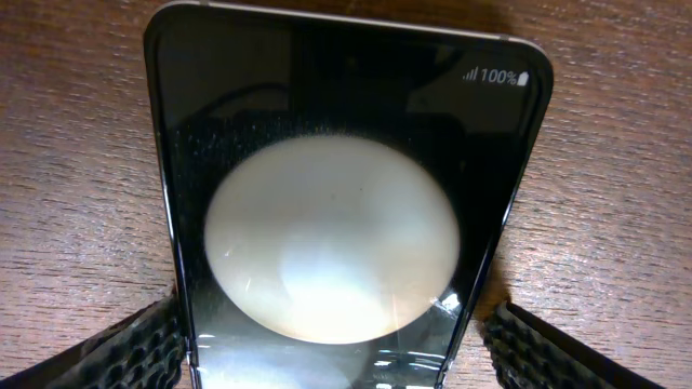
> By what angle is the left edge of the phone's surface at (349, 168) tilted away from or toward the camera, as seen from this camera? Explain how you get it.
Normal (right, down, forward): x=0.00, y=0.34, z=-0.94
Result: toward by 1°
